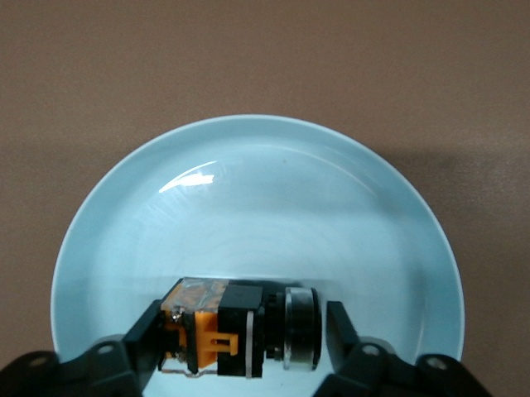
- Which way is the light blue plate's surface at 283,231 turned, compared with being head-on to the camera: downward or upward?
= down
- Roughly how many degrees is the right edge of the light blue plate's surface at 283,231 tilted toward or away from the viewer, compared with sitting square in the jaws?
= toward by 5 deg
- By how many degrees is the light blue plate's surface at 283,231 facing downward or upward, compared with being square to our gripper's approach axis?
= down by 3 deg
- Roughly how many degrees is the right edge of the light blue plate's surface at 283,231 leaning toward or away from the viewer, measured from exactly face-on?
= toward by 2 deg
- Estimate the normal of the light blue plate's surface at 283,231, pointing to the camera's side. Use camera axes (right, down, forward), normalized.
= x=-0.09, y=0.12, z=-0.99
